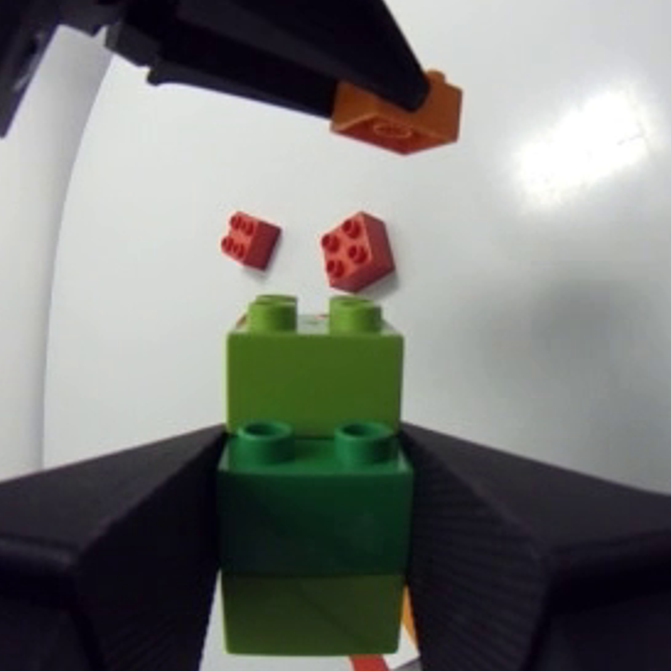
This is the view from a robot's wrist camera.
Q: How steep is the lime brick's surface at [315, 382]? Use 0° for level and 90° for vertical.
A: 48°
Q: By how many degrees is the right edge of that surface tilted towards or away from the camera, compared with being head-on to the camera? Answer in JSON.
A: {"direction": "towards", "degrees": 2}
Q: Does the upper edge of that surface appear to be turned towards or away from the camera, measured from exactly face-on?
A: towards
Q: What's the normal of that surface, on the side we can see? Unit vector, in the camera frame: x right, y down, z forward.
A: x=0.01, y=0.13, z=-0.99
